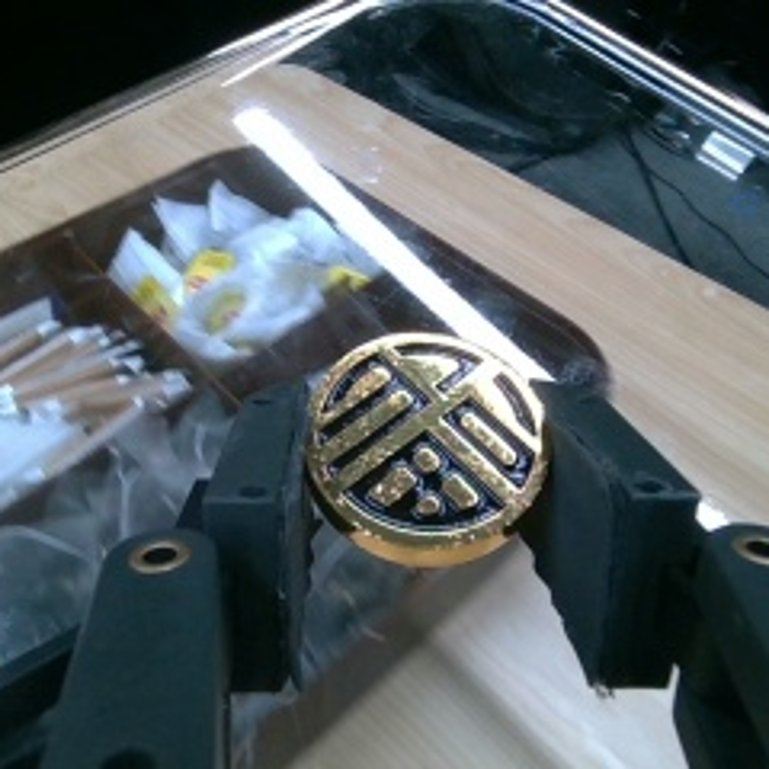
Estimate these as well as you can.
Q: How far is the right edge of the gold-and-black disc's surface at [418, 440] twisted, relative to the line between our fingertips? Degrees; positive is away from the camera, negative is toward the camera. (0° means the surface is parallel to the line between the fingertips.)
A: -4
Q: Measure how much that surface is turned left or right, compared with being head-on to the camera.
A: 0°
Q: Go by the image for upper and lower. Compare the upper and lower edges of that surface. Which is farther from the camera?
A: the upper edge
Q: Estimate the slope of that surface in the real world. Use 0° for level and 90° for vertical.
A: 10°
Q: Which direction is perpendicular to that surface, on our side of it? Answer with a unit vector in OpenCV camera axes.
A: [-0.04, -0.51, -0.86]
